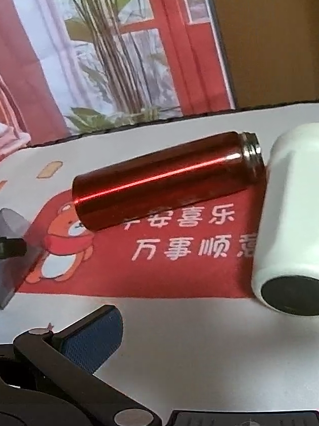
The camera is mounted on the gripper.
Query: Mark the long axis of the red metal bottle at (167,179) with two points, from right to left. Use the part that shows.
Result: (261,152) and (75,208)
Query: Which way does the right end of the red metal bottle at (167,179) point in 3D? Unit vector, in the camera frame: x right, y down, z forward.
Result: x=0.94, y=-0.27, z=-0.21
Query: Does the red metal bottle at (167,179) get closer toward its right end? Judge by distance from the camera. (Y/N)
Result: Y
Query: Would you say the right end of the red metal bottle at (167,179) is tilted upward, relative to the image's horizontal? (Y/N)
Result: Y
